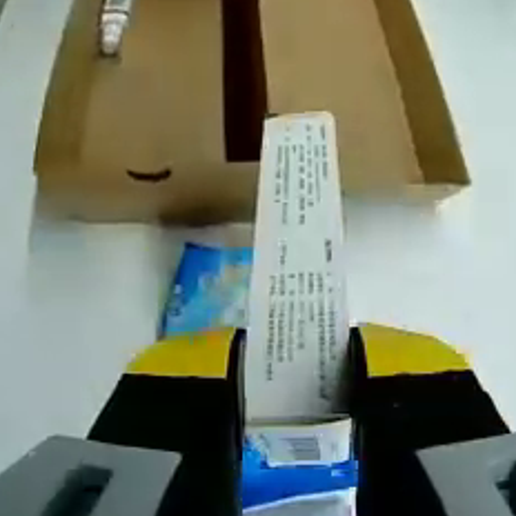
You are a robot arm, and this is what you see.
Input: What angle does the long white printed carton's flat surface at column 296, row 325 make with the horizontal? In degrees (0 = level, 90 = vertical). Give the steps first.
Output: Normal (right, down, forward): [-0.08, -0.53, -0.84]
Up: [0.05, -0.30, -0.95]
Result: 16 deg
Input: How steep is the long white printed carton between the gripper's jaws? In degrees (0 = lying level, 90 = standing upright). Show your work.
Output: Ends: lower column 292, row 427; upper column 307, row 111
Axis, upper to lower (right, down, forward): [-0.10, 0.86, -0.51]
Up: [0.05, -0.30, -0.95]
Result: 12 deg
